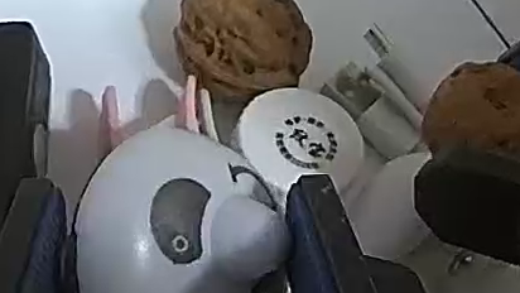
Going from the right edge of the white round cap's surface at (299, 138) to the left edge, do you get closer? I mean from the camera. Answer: Yes
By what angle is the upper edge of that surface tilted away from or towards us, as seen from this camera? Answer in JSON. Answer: {"direction": "away", "degrees": 36}
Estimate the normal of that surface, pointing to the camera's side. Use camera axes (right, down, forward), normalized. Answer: (0.25, -0.55, -0.80)
